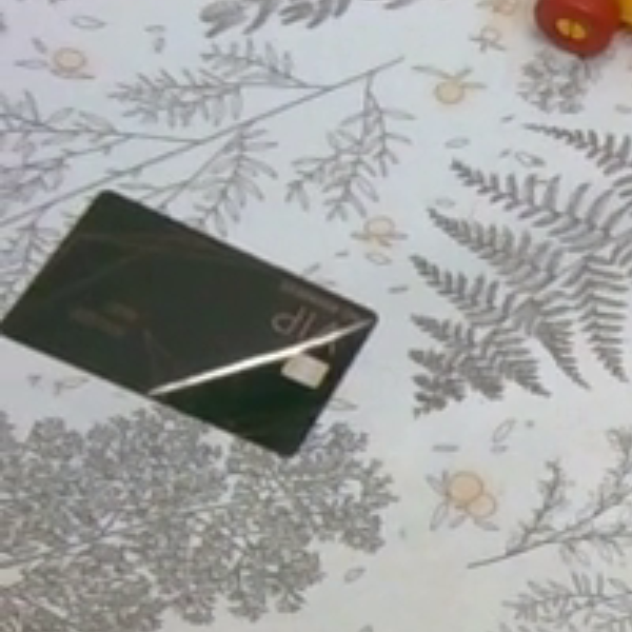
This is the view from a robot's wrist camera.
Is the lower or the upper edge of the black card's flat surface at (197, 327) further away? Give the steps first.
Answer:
Normal (right, down, forward): x=-0.09, y=-0.40, z=-0.91
Result: Upper.
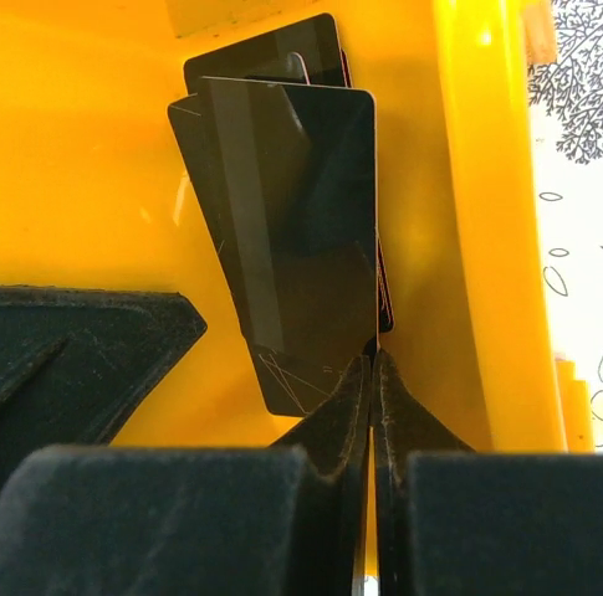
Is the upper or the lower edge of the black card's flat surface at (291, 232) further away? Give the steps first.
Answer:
Normal (right, down, forward): x=-0.48, y=0.40, z=-0.78
Result: Lower.
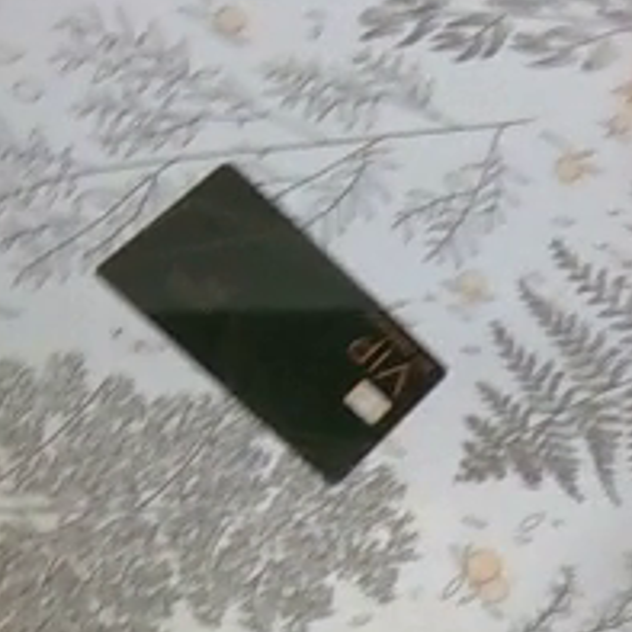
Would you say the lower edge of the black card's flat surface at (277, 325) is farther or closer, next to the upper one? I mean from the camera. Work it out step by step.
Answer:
Normal (right, down, forward): x=0.17, y=-0.38, z=-0.91
Result: Closer.
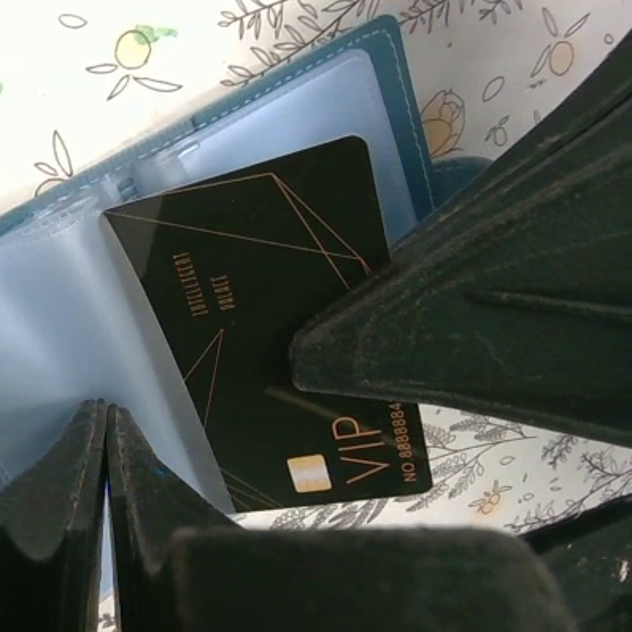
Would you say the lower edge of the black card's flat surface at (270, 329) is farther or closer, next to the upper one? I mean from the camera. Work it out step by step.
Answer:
Normal (right, down, forward): x=0.03, y=0.44, z=-0.90
Result: Farther.
